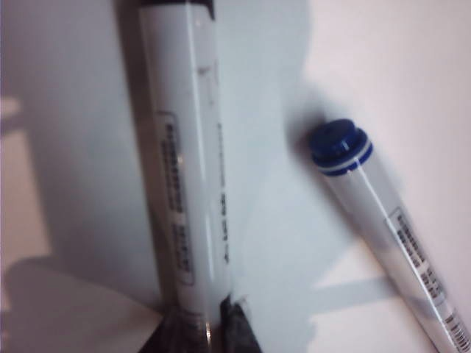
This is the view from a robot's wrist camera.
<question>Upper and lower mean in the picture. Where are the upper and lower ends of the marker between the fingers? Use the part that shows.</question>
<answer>(176, 0) and (209, 352)</answer>
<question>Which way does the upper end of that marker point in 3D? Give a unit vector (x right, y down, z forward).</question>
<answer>[-0.05, -0.96, -0.28]</answer>
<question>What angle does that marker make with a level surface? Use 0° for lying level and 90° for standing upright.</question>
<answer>5°.</answer>
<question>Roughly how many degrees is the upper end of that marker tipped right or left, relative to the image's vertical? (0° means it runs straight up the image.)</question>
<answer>5° left.</answer>
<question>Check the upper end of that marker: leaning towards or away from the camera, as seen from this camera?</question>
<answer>Towards.</answer>
